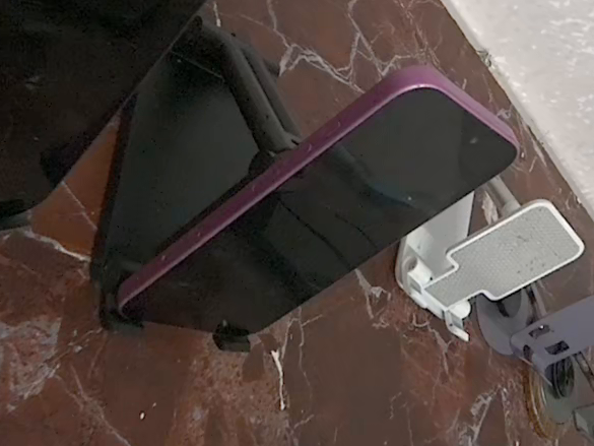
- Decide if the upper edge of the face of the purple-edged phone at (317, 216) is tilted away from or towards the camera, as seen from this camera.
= Towards.
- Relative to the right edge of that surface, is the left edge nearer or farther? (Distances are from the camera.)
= Nearer.
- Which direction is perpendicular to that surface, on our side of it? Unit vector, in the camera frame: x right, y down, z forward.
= (0.20, 0.85, -0.49)
